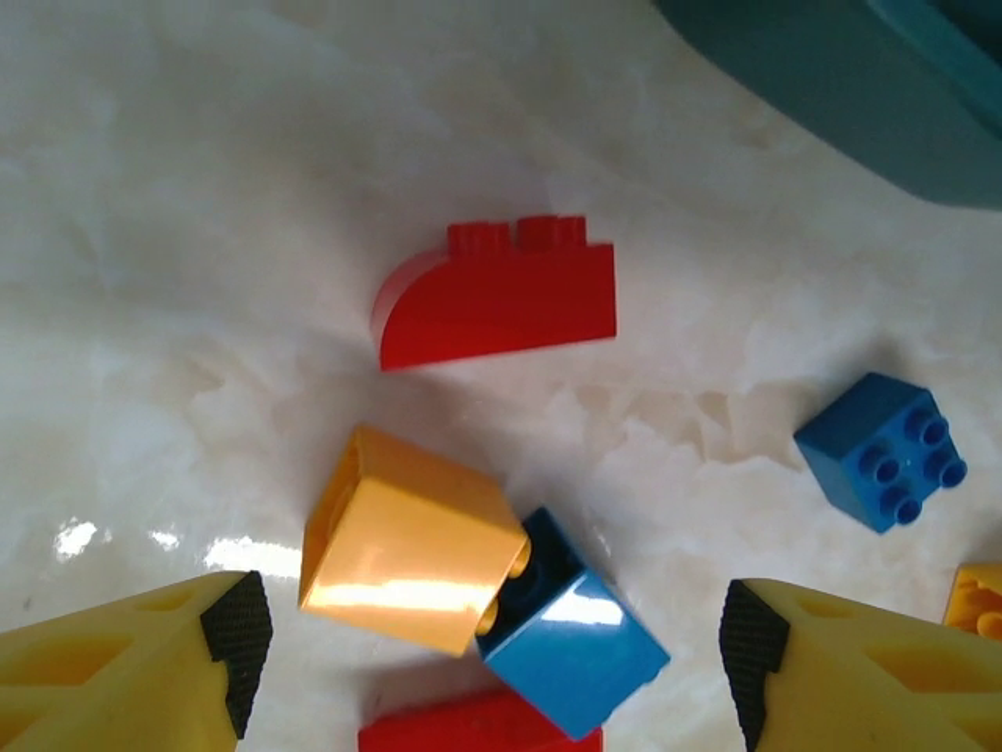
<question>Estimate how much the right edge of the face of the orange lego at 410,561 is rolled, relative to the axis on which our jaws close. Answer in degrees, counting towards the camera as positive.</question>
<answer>-13</answer>
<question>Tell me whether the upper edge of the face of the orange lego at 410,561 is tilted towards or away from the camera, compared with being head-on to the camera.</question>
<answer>towards</answer>
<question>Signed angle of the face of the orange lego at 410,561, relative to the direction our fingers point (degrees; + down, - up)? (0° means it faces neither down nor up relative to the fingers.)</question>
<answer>-10</answer>
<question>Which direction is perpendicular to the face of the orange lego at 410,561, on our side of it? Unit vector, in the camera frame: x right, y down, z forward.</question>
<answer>[0.24, 0.25, -0.94]</answer>
